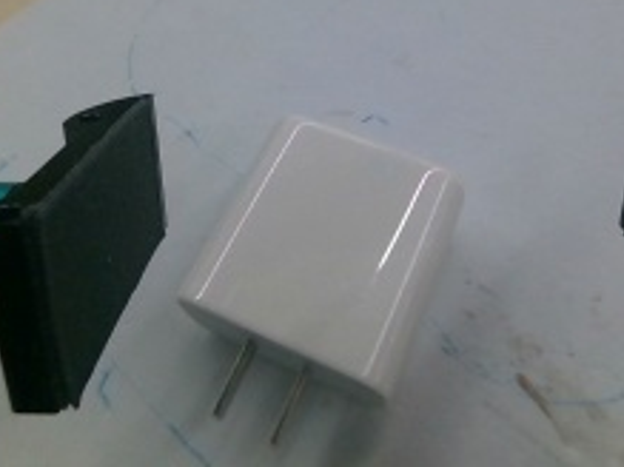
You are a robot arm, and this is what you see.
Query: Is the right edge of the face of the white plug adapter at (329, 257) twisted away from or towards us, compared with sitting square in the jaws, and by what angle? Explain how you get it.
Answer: Normal (right, down, forward): x=-0.07, y=-0.35, z=-0.94
Line between the fingertips: x=1.00, y=0.00, z=-0.04
Result: Towards us by 2 degrees
